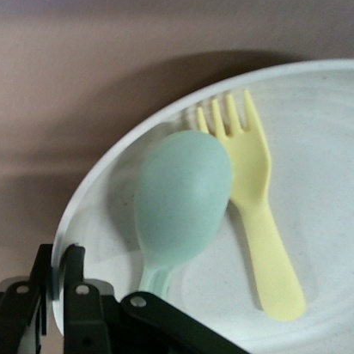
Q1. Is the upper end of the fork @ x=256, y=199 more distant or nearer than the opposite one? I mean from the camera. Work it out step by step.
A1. Ends: upper x=231, y=93; lower x=284, y=320
Axis, lower to upper (right, down, forward): (-0.26, -0.77, -0.58)
Result: nearer

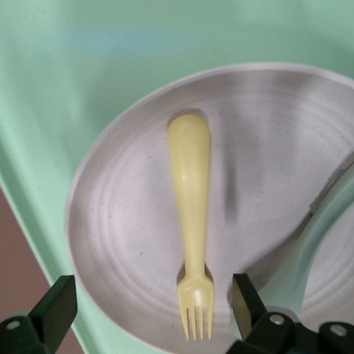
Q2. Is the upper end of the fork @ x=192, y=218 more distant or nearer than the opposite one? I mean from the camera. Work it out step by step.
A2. Ends: upper x=187, y=110; lower x=199, y=339
Axis, lower to upper (right, down, forward): (-0.07, -0.90, -0.43)
Result: nearer

